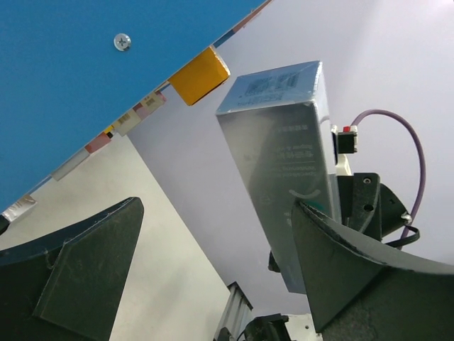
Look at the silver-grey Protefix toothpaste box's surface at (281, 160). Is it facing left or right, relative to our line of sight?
Left
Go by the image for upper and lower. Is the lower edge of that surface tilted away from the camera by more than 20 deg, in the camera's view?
Yes
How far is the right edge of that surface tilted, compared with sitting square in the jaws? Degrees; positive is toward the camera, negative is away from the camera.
17
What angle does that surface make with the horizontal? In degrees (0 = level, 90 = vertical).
59 deg
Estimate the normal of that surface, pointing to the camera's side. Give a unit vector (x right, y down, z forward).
[-0.30, 0.67, -0.67]
